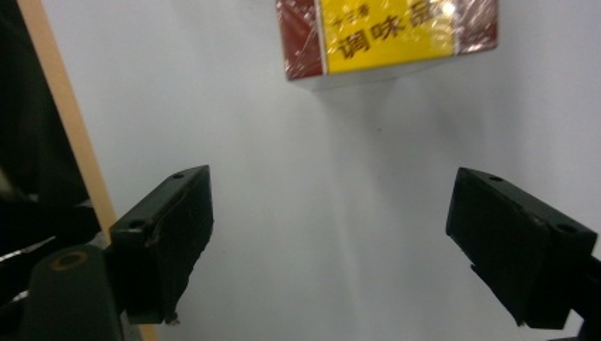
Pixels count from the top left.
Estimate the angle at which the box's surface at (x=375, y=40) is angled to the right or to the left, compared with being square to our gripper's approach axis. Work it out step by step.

Normal (right, down, forward): x=-0.09, y=0.25, z=-0.97
Fingers: x=-0.01, y=-0.31, z=0.95
Result: To the left by 5 deg.

